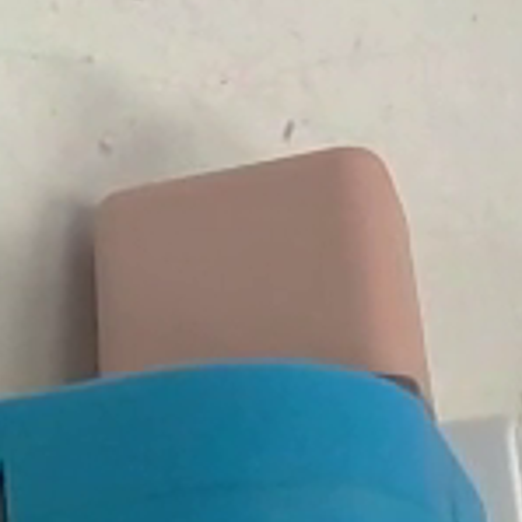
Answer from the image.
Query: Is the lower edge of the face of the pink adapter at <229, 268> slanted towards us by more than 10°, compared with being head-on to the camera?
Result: yes
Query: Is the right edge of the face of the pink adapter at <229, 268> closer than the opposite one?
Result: yes
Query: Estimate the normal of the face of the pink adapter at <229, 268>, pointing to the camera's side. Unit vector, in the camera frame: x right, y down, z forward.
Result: x=-0.22, y=-0.35, z=-0.91
